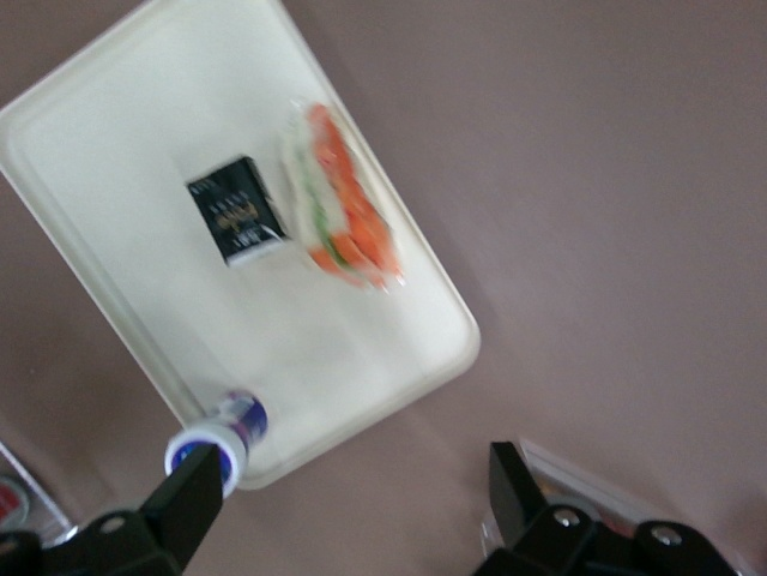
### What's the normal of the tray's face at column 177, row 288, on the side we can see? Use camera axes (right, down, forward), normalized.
[-0.03, 0.14, -0.99]

